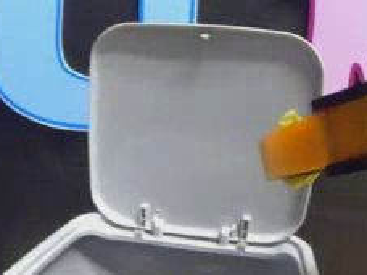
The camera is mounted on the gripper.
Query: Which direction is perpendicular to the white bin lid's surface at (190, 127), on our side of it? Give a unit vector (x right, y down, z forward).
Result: [-0.13, 0.25, -0.96]
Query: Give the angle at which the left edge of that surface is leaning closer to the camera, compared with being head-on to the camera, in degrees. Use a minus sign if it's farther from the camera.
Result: -7
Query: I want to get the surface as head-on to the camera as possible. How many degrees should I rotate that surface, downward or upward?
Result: turn it up by 14 degrees
